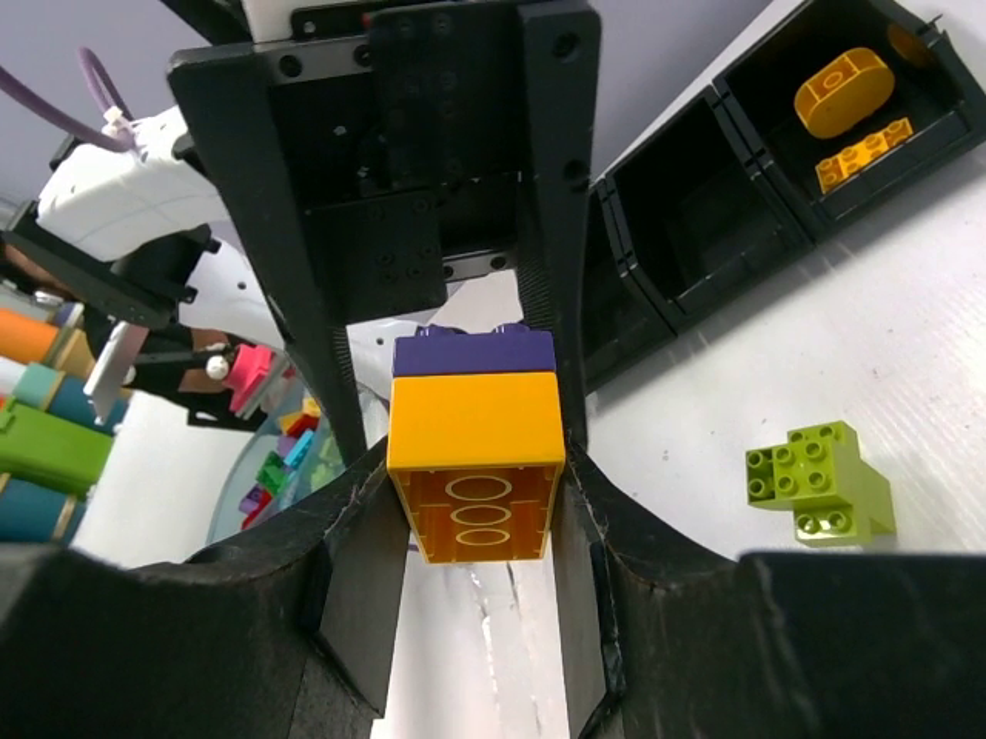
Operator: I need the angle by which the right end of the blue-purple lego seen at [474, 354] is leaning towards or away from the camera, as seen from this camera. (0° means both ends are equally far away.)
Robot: 1 degree away from the camera
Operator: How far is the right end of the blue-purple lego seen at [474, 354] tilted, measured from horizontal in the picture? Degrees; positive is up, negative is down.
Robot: 2
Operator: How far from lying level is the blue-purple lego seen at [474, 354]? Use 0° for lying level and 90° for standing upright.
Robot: 50 degrees
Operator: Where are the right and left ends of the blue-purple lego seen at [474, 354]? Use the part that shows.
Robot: [555, 351] and [393, 357]
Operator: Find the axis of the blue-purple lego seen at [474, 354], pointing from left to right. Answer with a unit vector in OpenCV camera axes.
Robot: [1.00, -0.04, 0.05]
